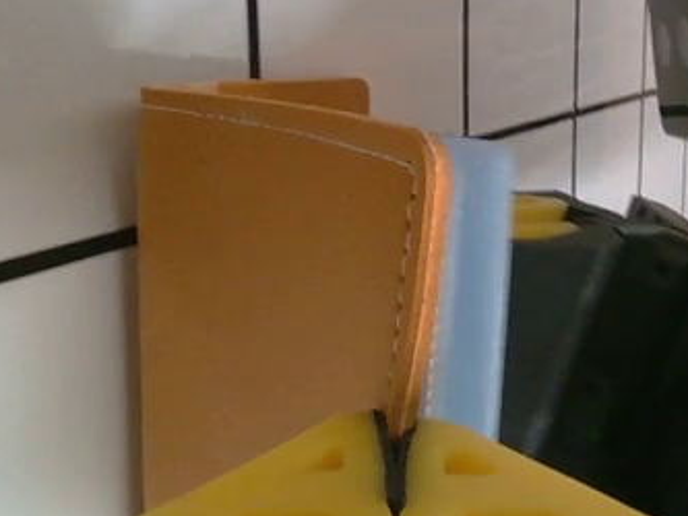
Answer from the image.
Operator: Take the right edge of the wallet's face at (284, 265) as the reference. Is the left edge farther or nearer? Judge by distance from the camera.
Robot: farther
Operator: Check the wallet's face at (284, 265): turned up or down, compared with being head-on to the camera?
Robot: down
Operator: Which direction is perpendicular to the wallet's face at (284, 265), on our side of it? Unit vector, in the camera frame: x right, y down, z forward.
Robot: [-0.78, 0.15, -0.61]
